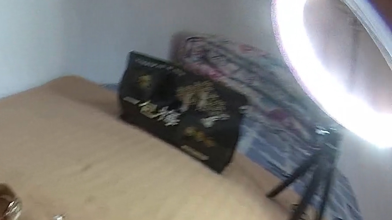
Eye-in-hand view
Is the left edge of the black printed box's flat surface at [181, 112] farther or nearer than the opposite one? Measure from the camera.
Farther.

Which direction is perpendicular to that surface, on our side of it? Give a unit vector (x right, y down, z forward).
[-0.30, -0.04, -0.95]

